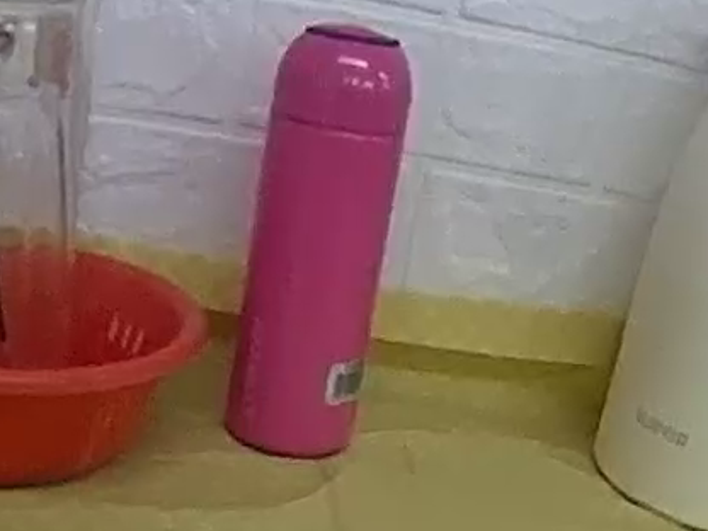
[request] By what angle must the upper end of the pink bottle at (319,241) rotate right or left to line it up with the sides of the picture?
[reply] turn it left by 7°
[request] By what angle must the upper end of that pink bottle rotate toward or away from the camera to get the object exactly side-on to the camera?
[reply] turn it away from the camera by 13°
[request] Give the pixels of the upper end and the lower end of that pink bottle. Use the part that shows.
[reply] (346,25) and (295,457)
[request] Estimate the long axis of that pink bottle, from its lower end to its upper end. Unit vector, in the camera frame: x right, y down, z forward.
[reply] (0.12, -0.96, -0.23)
